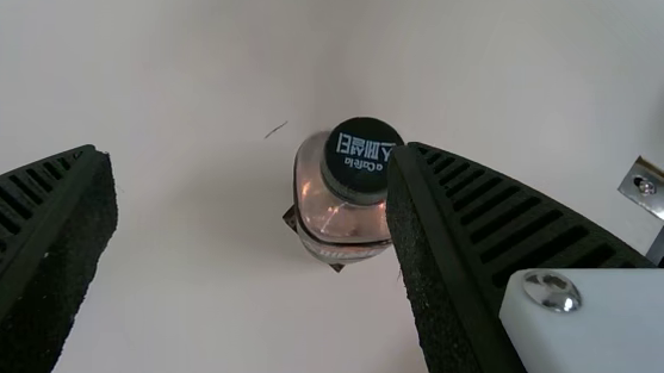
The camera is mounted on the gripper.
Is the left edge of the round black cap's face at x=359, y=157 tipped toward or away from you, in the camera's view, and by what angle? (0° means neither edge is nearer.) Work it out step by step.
Normal (right, down, forward): x=0.07, y=-0.24, z=-0.97
Result: 7° toward me.
